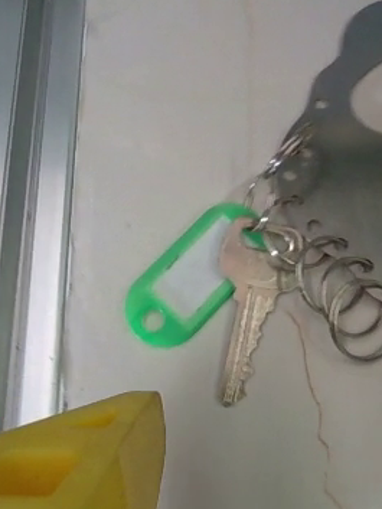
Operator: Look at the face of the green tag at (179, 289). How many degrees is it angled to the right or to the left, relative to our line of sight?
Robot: 4 degrees left
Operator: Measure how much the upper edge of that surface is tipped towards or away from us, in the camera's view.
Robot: 12 degrees away
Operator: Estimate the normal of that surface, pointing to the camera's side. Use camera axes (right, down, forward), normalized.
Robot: (-0.06, -0.26, -0.96)
